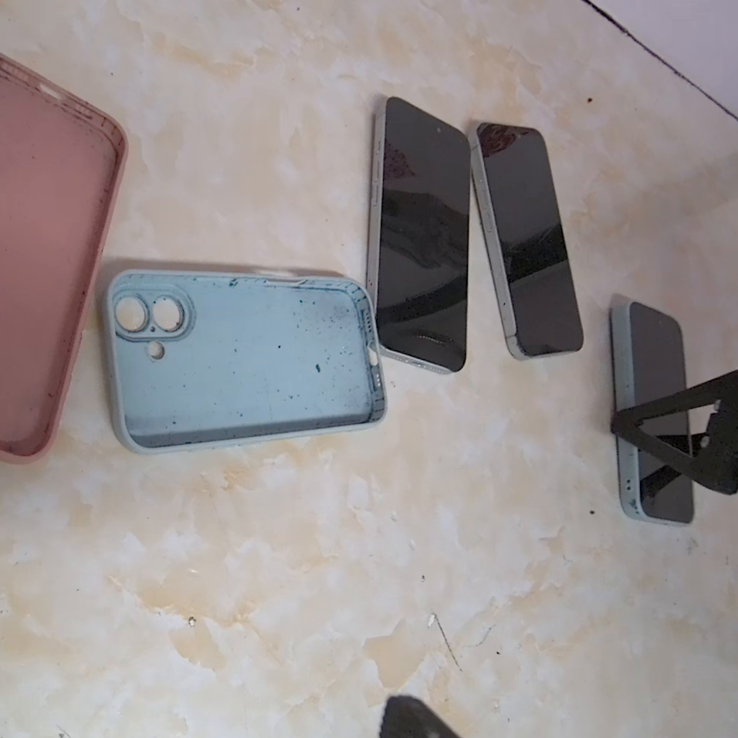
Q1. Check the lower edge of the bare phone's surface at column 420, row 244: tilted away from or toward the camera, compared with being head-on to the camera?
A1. Toward

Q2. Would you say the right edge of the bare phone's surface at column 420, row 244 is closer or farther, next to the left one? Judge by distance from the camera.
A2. Farther

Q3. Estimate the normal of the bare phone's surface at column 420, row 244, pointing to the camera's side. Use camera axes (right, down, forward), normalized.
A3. [0.69, -0.21, -0.69]

